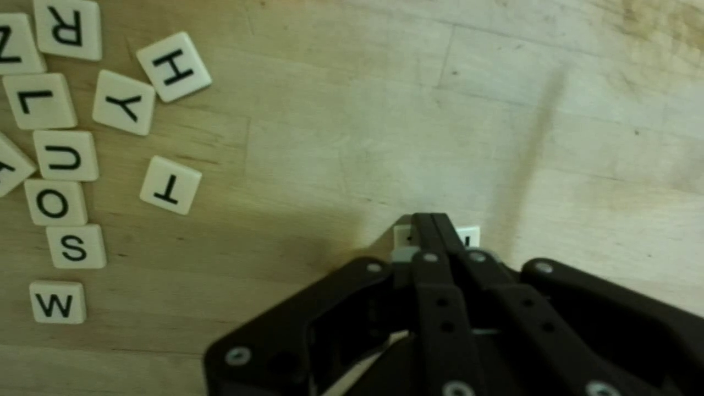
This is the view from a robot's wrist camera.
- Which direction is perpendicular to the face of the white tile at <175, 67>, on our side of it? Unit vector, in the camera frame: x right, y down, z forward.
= (0.10, 0.34, -0.94)
